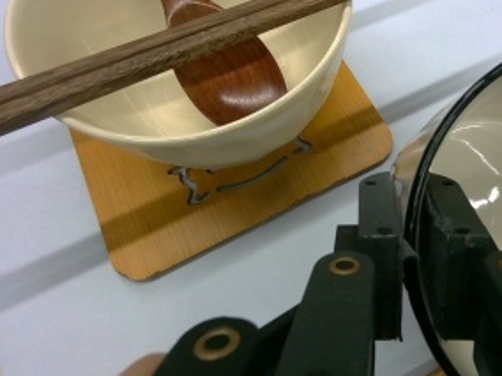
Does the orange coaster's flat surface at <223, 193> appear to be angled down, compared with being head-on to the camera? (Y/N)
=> N
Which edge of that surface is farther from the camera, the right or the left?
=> left
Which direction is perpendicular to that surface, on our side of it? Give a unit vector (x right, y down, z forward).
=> (-0.25, -0.35, -0.90)
